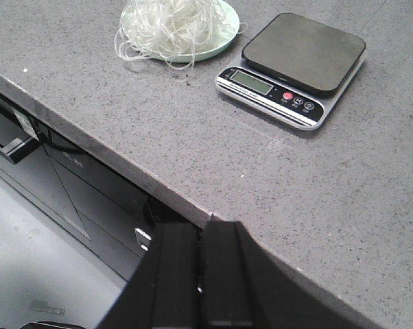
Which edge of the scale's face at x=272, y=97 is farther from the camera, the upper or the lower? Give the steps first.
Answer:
Normal (right, down, forward): (0.00, -0.51, -0.86)
Result: upper
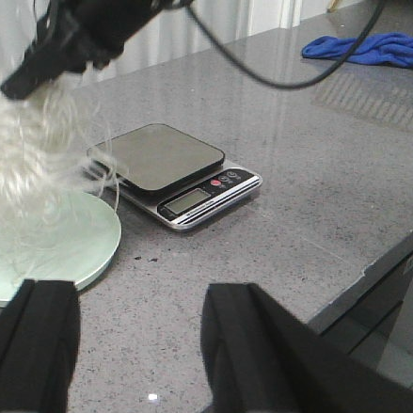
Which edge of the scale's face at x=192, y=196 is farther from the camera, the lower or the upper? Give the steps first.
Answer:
Normal (right, down, forward): (0.12, -0.77, -0.62)
Result: upper
